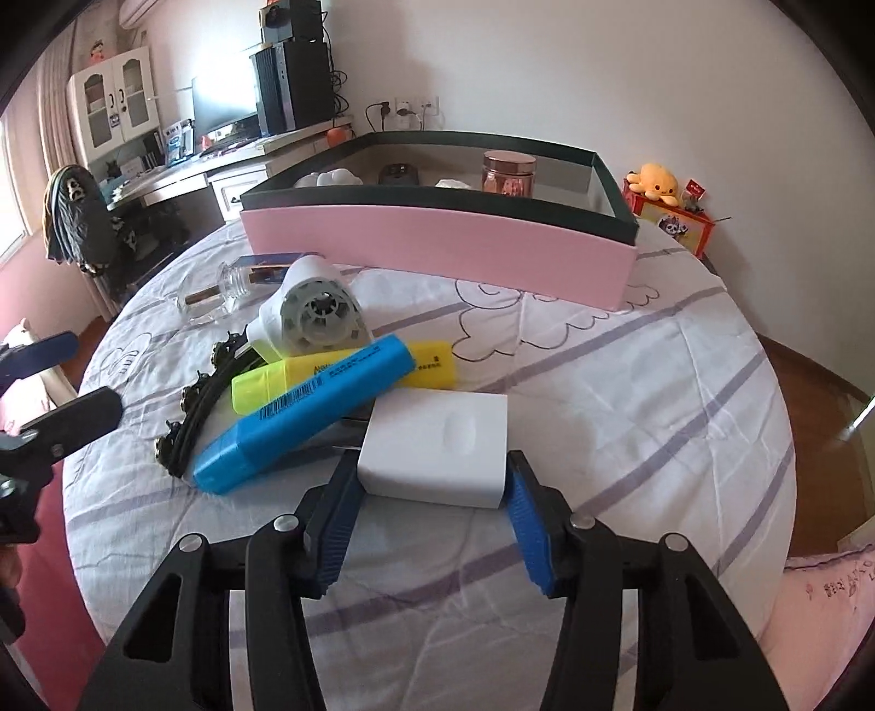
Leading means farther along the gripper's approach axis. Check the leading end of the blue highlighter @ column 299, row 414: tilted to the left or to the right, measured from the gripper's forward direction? right
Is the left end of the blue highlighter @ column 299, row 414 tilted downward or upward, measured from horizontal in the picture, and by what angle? 33 degrees down
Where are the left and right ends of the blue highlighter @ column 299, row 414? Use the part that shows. column 195, row 483 and column 406, row 346
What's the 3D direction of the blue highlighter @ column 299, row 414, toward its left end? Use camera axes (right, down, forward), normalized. x=-0.83, y=0.51, z=-0.22
